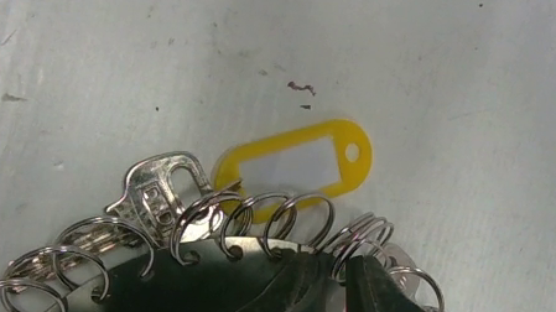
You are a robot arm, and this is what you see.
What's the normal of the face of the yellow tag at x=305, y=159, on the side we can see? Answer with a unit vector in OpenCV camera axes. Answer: x=0.34, y=-0.03, z=-0.94
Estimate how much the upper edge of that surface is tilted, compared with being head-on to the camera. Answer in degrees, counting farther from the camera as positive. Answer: 1
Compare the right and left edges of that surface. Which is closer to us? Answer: The left edge.
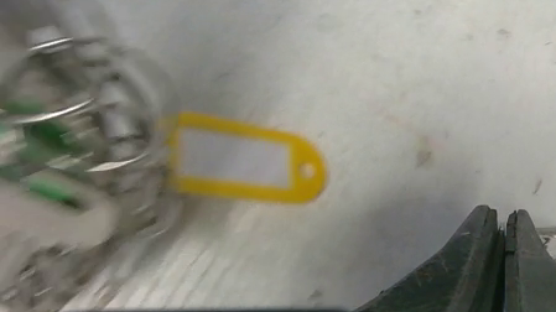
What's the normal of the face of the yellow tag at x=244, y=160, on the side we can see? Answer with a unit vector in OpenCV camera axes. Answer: x=-0.03, y=-0.14, z=-0.99
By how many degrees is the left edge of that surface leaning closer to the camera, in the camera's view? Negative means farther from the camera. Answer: -5
